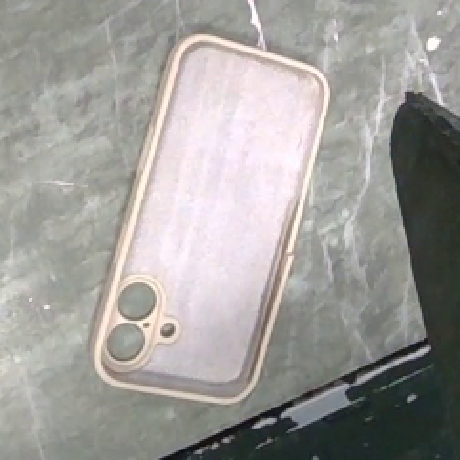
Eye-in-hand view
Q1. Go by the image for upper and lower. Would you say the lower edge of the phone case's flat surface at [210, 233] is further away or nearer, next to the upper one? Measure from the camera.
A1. further away

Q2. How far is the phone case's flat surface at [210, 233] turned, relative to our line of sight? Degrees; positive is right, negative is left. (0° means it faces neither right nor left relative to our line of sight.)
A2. 18

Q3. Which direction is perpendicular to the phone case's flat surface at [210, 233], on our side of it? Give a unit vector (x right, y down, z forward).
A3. x=0.33, y=0.22, z=-0.92

